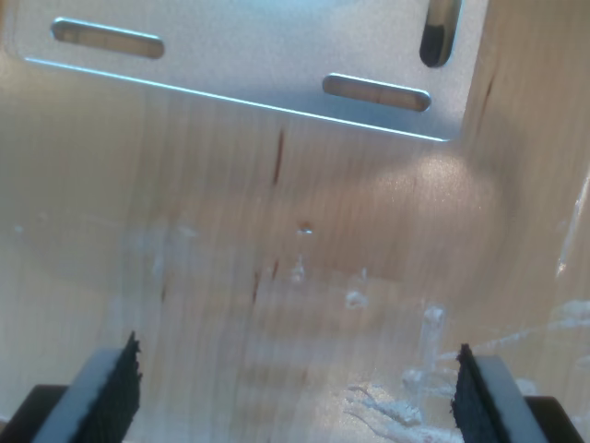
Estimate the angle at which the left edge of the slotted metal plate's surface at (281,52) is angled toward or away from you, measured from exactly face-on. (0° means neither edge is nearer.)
away by 2°

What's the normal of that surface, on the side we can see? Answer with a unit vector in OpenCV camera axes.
[-0.01, 0.18, -0.98]

